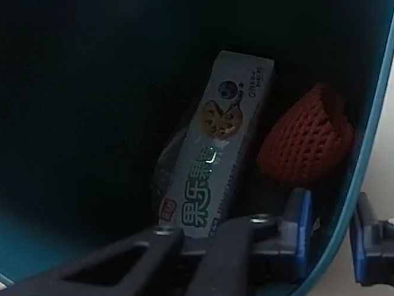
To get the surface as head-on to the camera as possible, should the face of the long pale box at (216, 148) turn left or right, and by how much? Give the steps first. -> Normal (right, down, forward): (-0.33, -0.22, -0.92)
Result: turn it 17 degrees right
